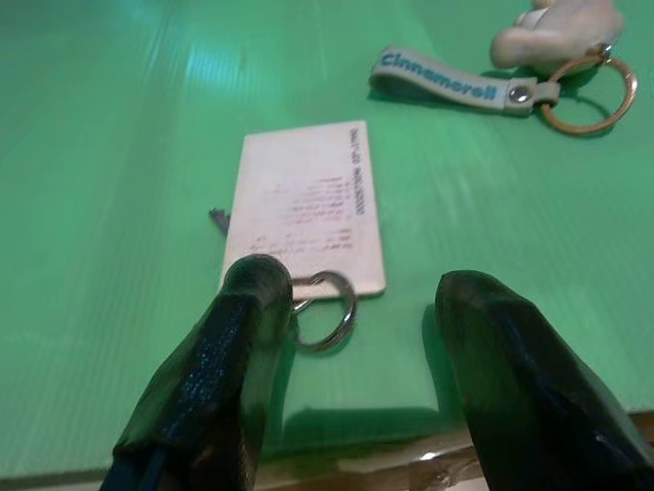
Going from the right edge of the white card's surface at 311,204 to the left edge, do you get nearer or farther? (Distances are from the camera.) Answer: farther
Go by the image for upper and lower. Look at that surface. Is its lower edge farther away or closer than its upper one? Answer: closer
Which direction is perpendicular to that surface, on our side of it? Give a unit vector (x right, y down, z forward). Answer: [-0.14, -0.58, -0.80]
